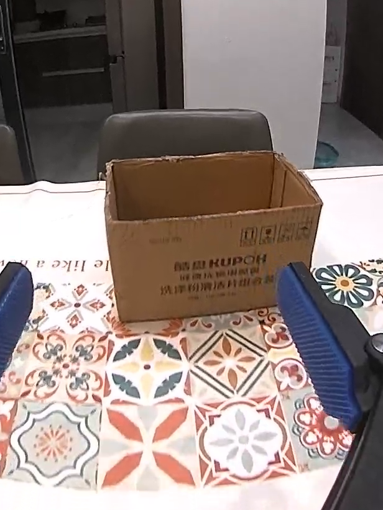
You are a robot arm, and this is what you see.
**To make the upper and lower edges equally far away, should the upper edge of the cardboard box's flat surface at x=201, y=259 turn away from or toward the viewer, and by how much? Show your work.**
Normal (right, down, forward): [0.14, 0.63, -0.76]
Result: Turn it 40° away from the viewer

